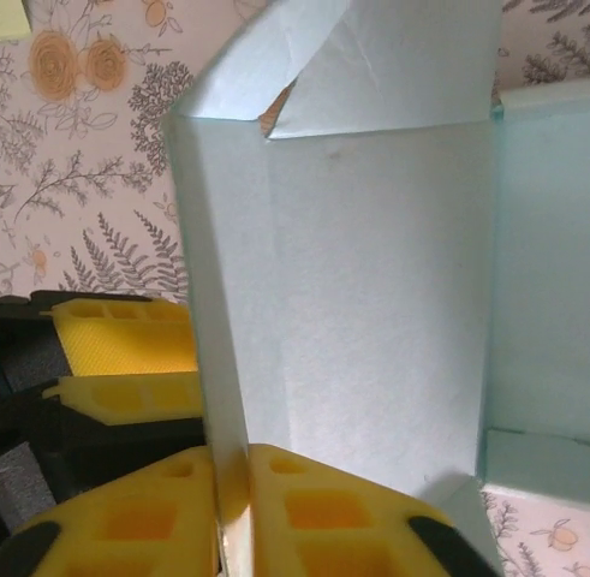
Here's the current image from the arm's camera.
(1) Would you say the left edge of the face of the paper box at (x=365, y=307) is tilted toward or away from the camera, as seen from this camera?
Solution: Toward the camera.
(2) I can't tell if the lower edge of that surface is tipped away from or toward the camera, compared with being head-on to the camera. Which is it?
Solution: Away from the camera.
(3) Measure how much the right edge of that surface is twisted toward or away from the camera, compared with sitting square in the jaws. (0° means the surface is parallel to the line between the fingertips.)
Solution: 41 degrees away from the camera.
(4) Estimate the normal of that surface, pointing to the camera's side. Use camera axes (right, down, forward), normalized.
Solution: (0.76, 0.09, -0.64)
